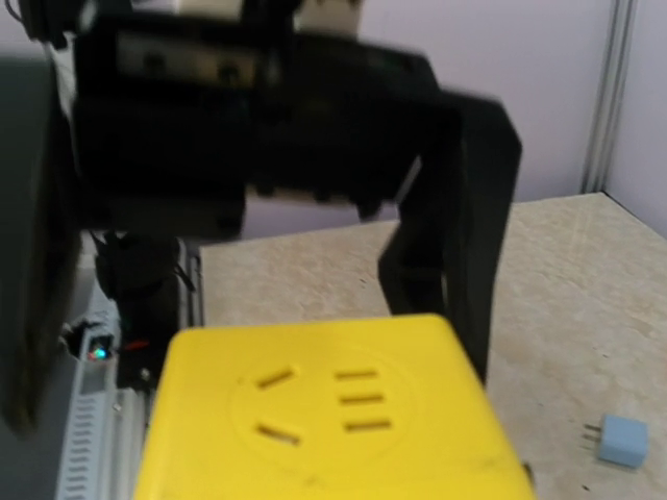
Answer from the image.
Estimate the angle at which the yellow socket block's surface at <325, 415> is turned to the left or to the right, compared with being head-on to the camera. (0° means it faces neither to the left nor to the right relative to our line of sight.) to the right by 1 deg
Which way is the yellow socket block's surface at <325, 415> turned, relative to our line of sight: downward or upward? upward
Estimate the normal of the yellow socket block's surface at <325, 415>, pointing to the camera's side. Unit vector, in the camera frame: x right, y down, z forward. x=0.02, y=-0.89, z=-0.45
